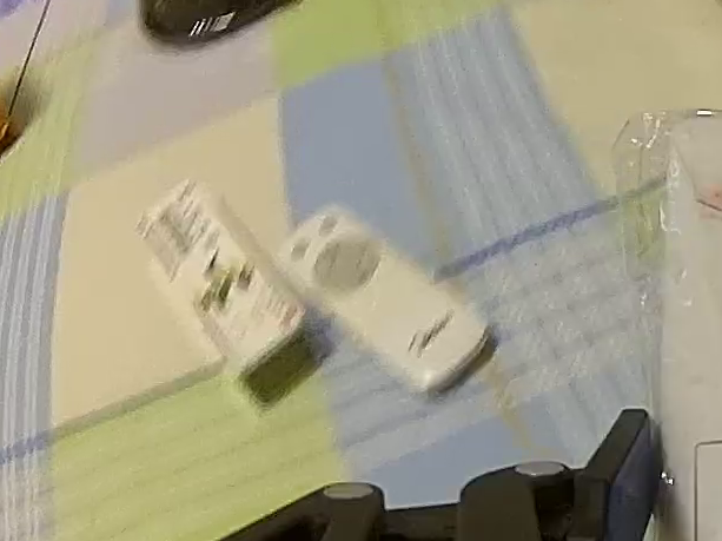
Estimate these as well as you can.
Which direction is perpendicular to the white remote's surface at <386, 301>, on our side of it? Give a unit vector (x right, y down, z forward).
(-0.33, -0.60, -0.73)
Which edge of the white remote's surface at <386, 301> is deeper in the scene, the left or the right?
Left.
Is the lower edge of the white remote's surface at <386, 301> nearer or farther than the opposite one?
Nearer.
